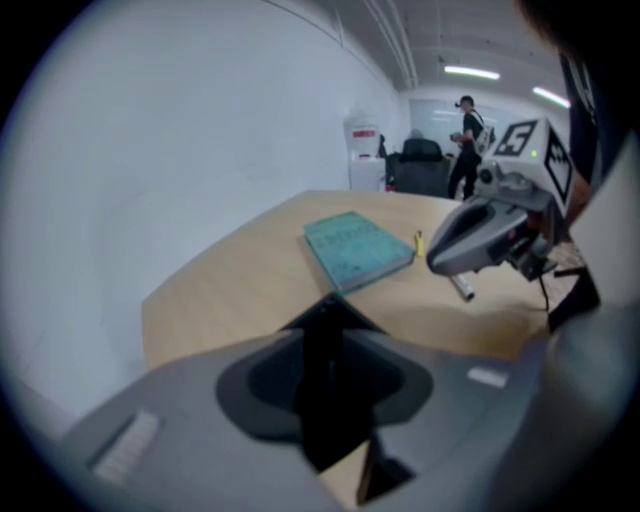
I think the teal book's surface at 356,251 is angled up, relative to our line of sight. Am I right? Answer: Yes.
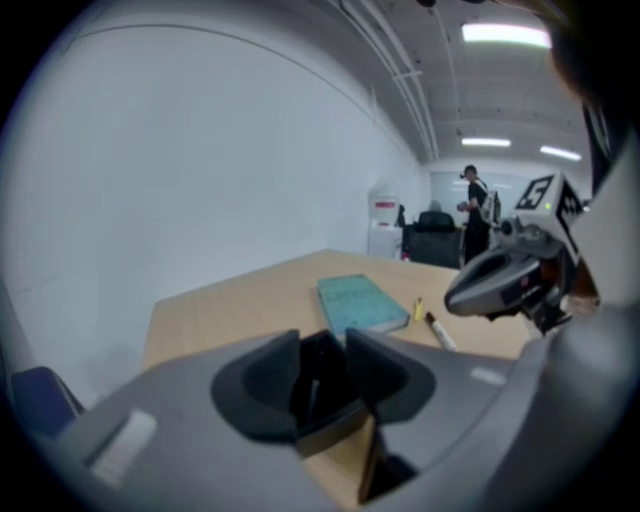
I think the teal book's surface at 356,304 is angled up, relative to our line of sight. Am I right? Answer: Yes.
